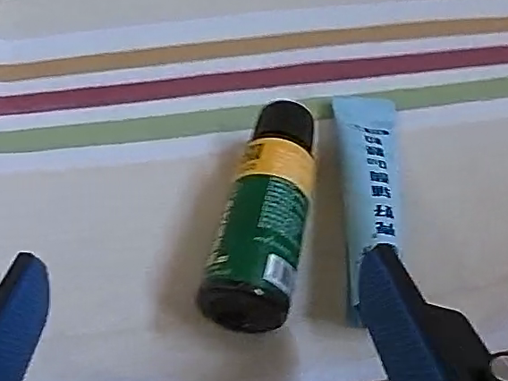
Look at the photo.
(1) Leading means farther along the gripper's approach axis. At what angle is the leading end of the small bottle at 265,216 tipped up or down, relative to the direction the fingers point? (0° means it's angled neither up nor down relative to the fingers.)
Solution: Up by 30 degrees
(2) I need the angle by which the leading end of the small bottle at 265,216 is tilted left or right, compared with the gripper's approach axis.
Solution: Right by 17 degrees
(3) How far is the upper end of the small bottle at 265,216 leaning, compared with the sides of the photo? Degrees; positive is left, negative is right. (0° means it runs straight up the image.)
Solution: -13
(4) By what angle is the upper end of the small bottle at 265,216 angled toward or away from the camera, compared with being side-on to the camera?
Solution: Away by 37 degrees
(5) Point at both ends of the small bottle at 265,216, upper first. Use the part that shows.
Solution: 290,101 and 238,331
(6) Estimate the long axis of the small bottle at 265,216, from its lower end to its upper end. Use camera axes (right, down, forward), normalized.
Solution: (0.19, -0.77, 0.61)
